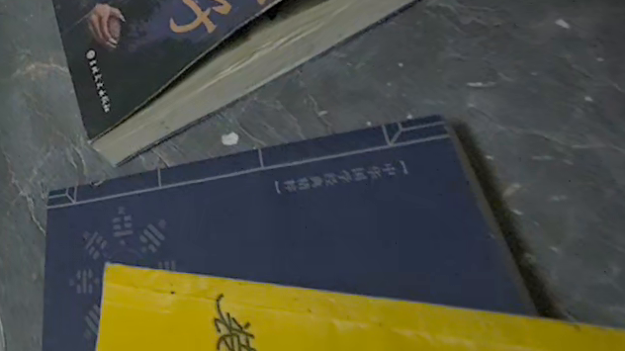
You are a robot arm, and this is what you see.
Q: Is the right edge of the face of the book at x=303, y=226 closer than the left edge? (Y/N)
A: Y
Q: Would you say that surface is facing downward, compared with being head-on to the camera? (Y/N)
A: N
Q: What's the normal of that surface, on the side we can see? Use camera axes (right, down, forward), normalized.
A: x=-0.47, y=-0.51, z=-0.72
